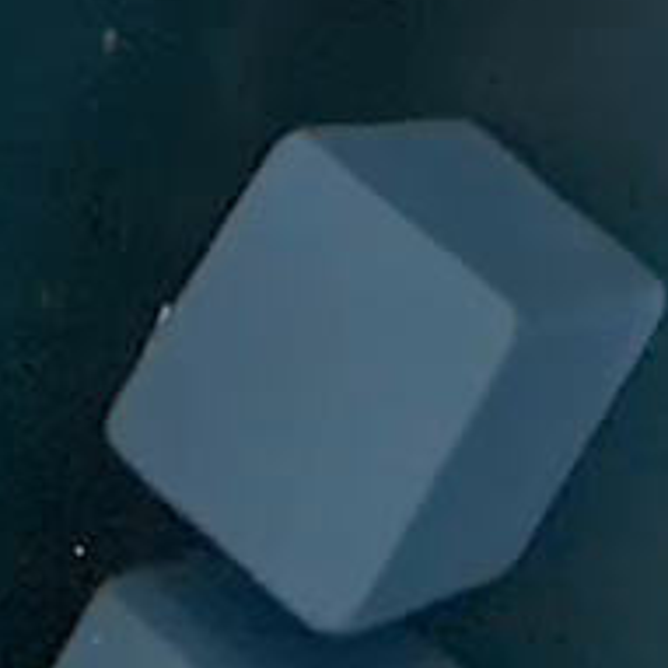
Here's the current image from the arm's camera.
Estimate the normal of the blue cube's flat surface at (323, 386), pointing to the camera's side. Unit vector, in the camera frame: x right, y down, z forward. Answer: [-0.48, 0.05, -0.87]
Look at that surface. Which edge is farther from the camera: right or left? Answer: the left edge
